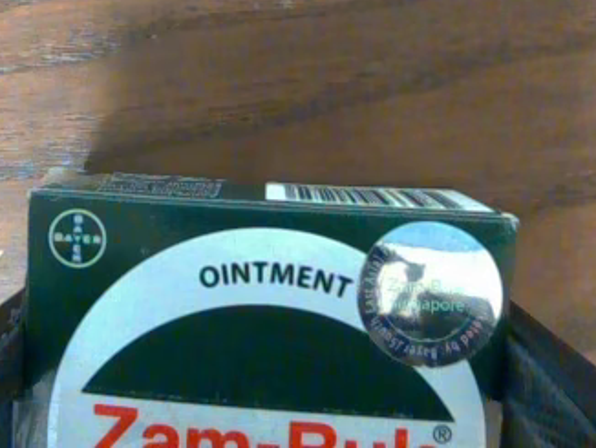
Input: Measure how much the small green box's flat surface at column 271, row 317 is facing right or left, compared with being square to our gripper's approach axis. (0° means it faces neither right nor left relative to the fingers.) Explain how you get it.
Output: Normal (right, down, forward): (0.05, 0.18, -0.98)
Fingers: (-0.04, -0.57, 0.82)
Result: 1° left
